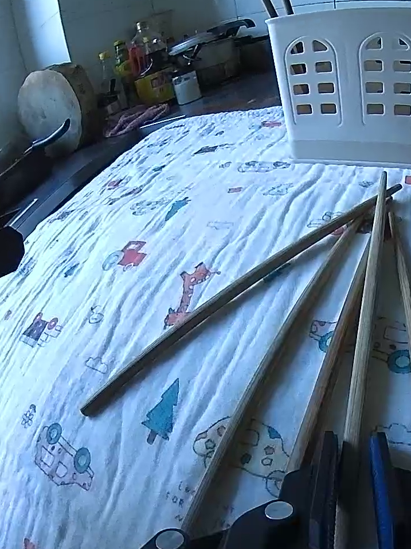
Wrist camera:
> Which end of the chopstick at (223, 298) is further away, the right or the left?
the right end
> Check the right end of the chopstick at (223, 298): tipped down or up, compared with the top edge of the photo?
up
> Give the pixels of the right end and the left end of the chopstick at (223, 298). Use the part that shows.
(377, 199) and (83, 414)
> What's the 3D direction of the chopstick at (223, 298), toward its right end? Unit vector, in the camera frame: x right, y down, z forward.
x=0.82, y=-0.56, z=0.14
